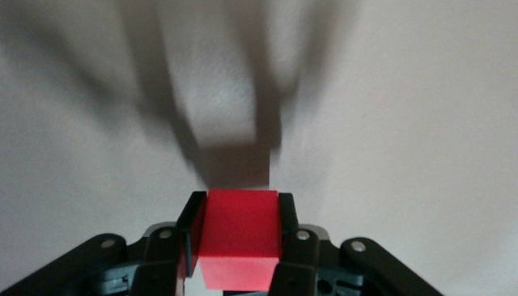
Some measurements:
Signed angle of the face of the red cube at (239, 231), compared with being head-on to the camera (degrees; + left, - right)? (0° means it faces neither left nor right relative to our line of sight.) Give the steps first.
Normal (right, down, forward): (-0.03, -0.67, -0.74)
Result: 5
